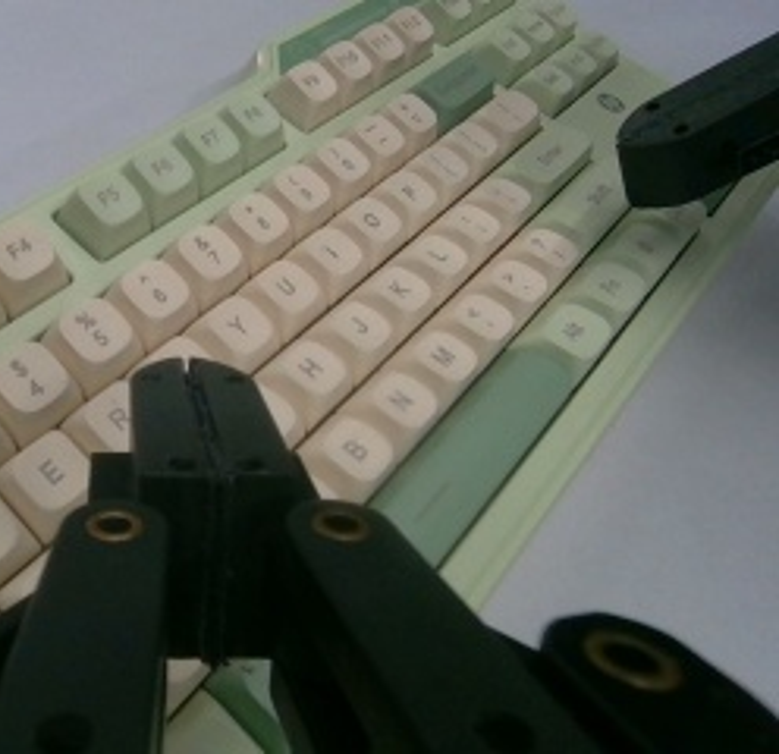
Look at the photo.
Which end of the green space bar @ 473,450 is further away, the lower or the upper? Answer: The upper end
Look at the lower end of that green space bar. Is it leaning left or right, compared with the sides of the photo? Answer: Left
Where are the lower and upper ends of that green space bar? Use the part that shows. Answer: 401,540 and 550,355
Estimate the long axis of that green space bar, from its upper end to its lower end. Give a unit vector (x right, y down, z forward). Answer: [-0.49, 0.53, -0.69]
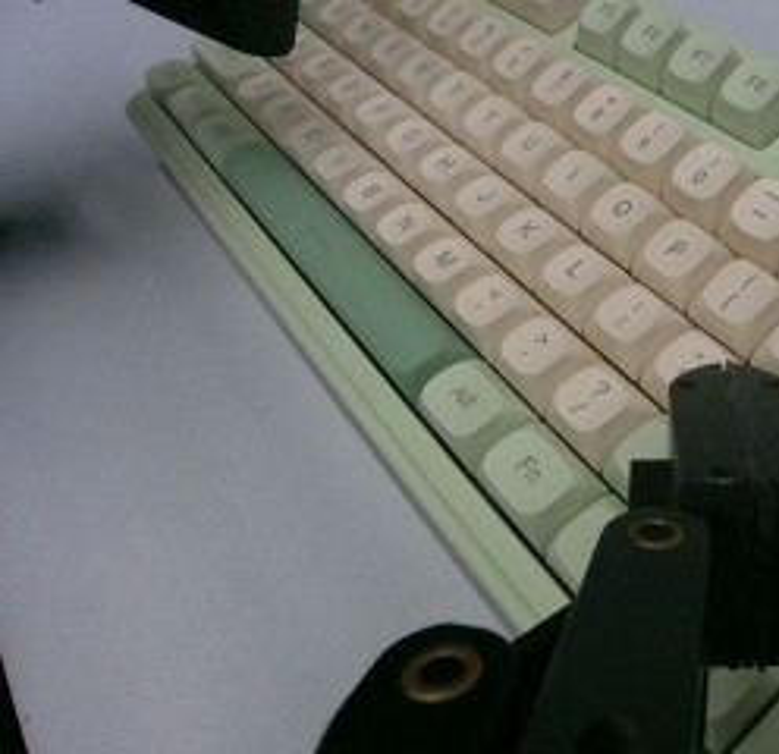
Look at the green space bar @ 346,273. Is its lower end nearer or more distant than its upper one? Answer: Nearer
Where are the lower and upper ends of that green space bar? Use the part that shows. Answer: 442,378 and 234,152
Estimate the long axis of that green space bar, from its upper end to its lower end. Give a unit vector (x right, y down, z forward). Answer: [0.45, 0.56, -0.69]
